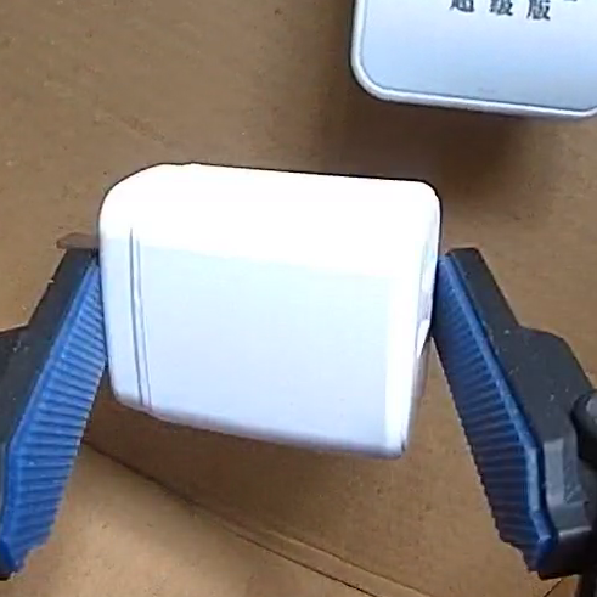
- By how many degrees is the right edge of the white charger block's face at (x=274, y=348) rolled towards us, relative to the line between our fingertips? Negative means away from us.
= 12
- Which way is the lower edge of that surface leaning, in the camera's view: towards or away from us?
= Away.
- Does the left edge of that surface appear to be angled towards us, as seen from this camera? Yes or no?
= No.
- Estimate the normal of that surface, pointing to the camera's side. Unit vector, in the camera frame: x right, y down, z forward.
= [-0.18, 0.29, -0.94]
